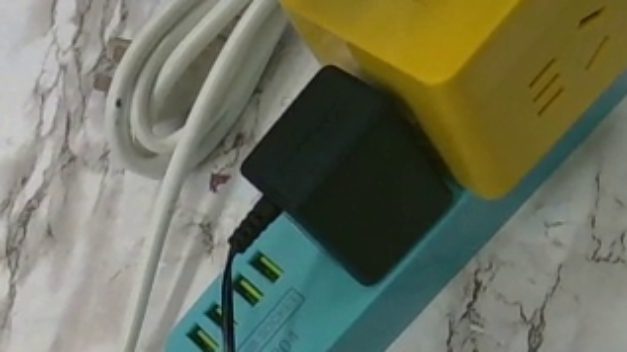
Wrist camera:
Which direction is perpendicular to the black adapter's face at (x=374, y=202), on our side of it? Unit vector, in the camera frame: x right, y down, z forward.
(0.55, 0.43, -0.72)
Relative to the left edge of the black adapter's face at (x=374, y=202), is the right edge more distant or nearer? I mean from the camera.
more distant
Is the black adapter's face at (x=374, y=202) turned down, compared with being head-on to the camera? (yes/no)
yes
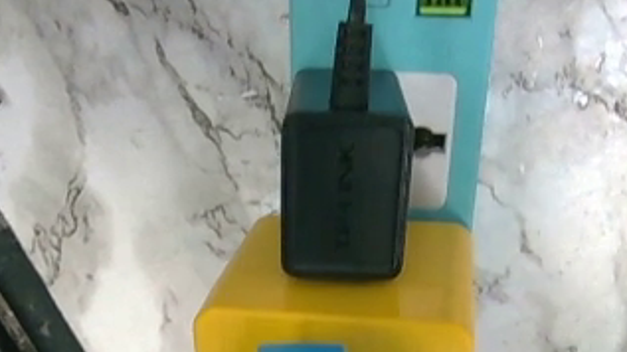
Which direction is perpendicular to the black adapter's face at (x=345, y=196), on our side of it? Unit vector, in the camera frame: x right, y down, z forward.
(-0.10, 0.27, -0.96)
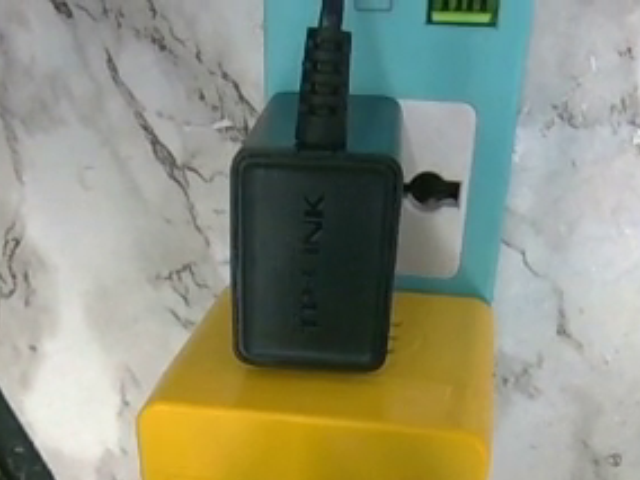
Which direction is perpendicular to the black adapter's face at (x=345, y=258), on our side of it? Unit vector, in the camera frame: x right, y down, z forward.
(-0.15, 0.29, -0.95)
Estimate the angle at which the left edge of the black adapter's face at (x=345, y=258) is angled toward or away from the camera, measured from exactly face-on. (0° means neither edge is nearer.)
8 degrees away
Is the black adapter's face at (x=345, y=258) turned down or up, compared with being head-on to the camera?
down
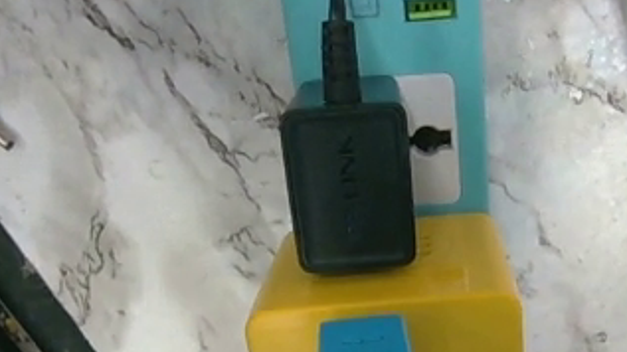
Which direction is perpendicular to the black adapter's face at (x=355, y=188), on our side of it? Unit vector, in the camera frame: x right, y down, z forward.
(-0.12, 0.22, -0.97)
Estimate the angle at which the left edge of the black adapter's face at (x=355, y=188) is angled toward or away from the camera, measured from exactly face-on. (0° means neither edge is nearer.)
5 degrees away
